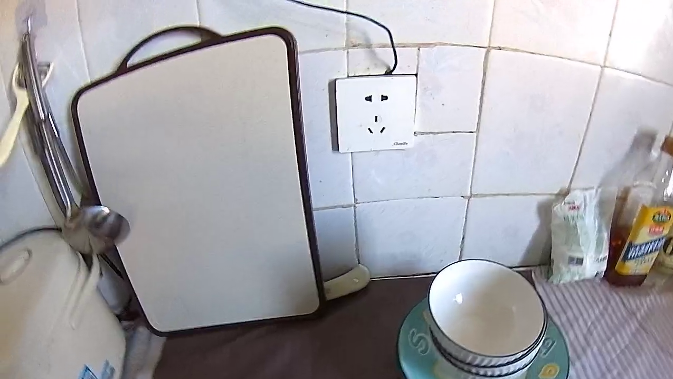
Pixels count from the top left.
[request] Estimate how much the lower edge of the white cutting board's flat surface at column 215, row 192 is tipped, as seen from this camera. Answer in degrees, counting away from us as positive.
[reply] 23
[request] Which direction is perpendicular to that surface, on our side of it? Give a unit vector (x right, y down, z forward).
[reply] x=0.02, y=0.38, z=-0.92
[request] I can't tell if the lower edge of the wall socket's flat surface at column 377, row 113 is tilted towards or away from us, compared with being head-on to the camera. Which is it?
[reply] Away.
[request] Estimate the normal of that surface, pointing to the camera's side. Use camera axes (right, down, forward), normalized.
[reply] x=0.05, y=0.52, z=-0.86
